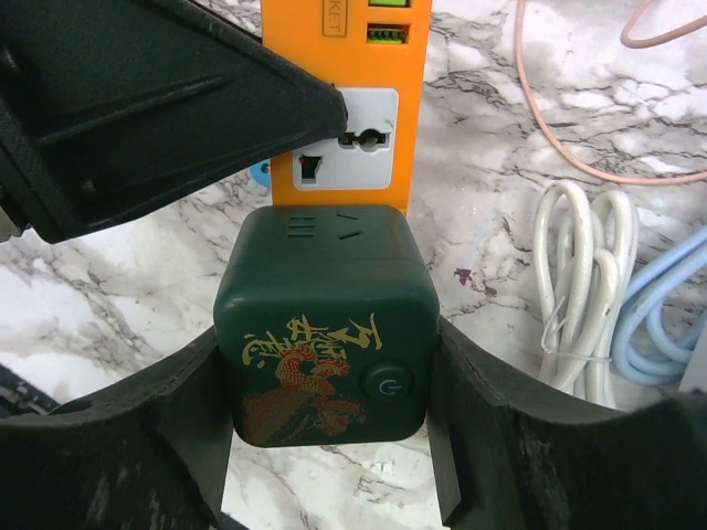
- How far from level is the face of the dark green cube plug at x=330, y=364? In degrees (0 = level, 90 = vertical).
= 33°.
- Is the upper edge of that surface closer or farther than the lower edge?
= Closer.
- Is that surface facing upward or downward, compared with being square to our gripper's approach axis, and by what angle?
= 21° upward.
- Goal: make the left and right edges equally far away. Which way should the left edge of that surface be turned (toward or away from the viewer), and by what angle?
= Turn it 2° away from the viewer.
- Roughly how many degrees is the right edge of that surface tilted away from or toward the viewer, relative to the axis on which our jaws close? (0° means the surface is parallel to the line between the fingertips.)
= 4° away from the viewer.
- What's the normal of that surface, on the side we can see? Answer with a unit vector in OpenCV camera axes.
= [0.07, 0.47, -0.88]
